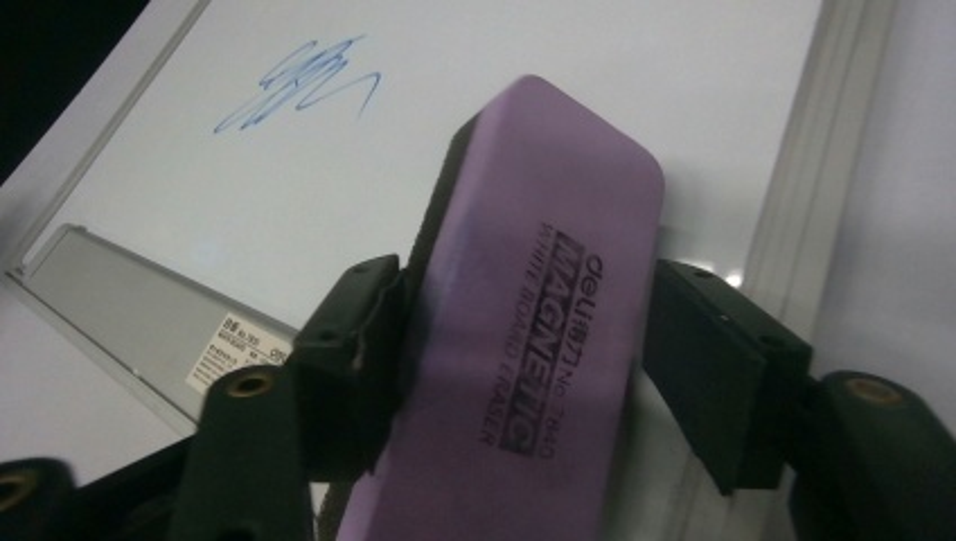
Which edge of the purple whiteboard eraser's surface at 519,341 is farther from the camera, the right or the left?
right
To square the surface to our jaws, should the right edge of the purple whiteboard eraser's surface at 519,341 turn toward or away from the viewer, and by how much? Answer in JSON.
{"turn": "toward", "degrees": 21}
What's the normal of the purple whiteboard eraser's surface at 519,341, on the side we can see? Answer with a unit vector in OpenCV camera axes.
[0.36, -0.17, -0.92]
